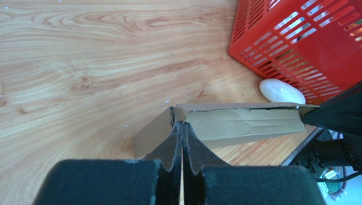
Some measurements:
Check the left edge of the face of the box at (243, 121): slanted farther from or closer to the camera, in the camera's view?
Closer
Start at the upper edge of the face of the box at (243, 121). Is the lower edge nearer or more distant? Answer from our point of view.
Nearer
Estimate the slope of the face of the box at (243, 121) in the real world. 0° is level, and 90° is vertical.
3°
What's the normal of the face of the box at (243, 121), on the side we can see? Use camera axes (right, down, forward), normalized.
[0.48, -0.26, -0.84]
